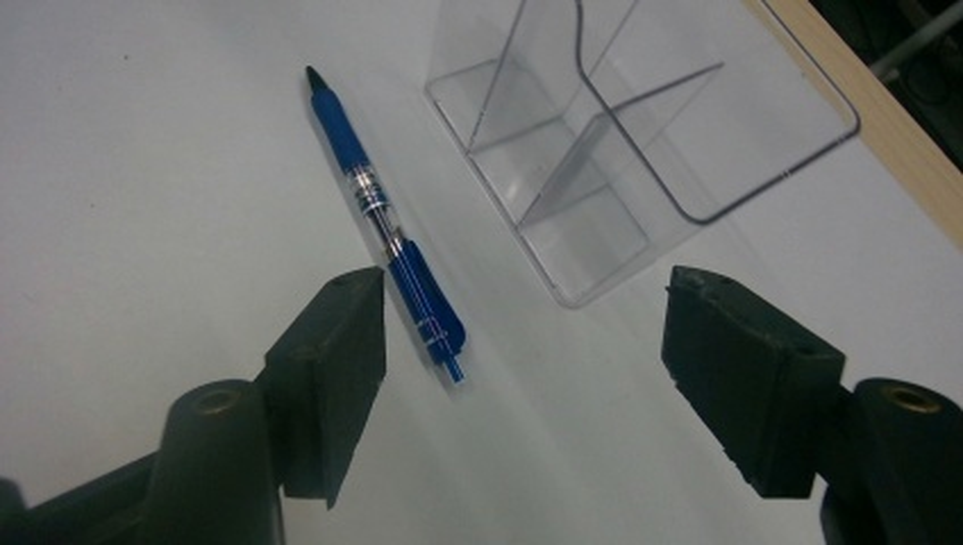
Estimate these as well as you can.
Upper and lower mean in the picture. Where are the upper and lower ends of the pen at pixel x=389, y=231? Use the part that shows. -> x=306, y=69 and x=465, y=378
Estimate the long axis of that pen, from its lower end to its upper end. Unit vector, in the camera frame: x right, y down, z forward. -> [-0.47, -0.86, 0.19]
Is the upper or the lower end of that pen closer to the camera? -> lower
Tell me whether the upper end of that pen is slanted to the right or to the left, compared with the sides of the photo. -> left
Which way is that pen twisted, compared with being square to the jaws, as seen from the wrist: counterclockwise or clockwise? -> CCW
